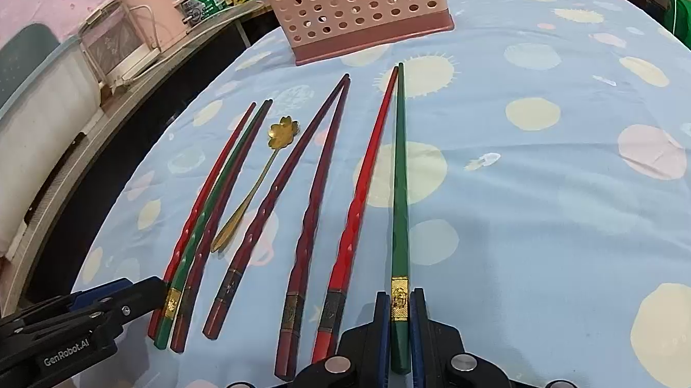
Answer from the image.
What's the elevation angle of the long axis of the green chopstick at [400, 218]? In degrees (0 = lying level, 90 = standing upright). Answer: 1 degree.
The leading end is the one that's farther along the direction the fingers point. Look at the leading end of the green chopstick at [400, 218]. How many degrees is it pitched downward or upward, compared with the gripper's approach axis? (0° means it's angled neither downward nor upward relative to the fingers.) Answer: 37 degrees up.
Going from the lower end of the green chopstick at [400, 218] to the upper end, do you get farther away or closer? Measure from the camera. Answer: Farther away.
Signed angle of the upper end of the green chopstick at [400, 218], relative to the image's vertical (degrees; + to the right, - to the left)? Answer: 0
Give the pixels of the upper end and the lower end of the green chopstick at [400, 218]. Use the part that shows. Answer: [400, 63] and [400, 374]
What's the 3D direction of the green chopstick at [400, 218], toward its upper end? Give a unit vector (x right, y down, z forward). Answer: [0.11, -0.73, 0.67]
